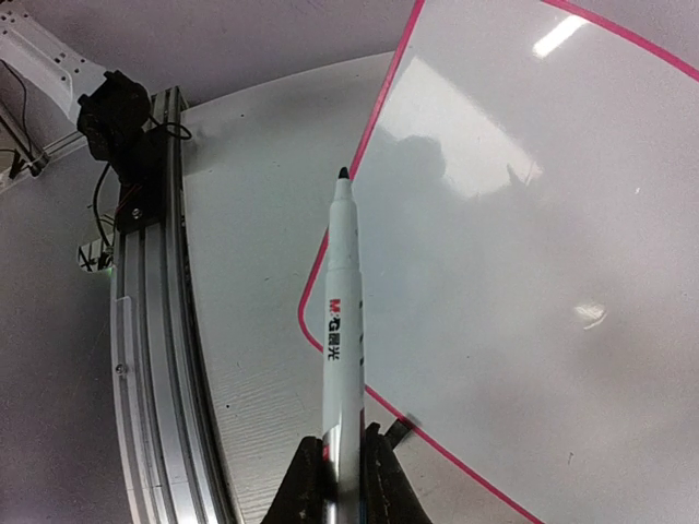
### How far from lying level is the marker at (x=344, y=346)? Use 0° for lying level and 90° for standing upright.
8 deg.

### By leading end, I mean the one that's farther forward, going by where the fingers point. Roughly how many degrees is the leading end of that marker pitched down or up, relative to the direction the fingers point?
Up by 40 deg.

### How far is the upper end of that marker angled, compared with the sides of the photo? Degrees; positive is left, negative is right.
0

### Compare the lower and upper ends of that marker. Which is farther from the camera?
Upper.

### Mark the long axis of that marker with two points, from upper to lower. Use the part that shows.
(x=343, y=168) and (x=345, y=523)

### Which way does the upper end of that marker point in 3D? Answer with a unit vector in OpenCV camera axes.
[-0.01, -0.92, 0.40]

